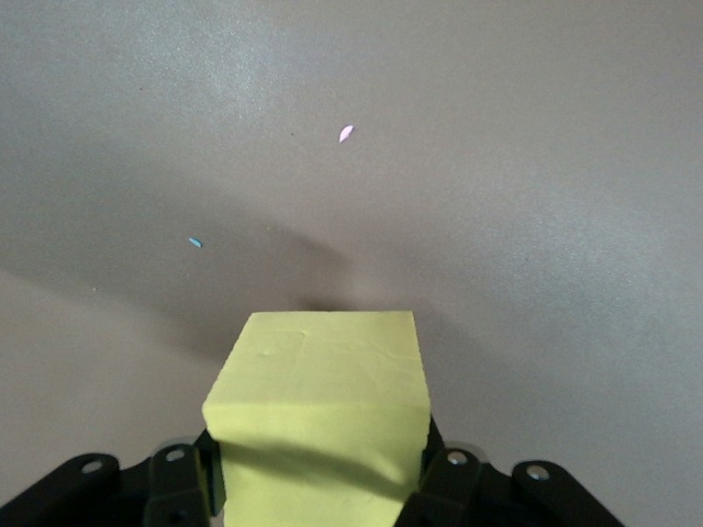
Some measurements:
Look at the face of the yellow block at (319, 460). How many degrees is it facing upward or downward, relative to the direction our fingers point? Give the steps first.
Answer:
Normal (right, down, forward): (-0.06, 0.28, -0.96)
Fingers: (0.01, -0.08, 1.00)
Result: down by 12°
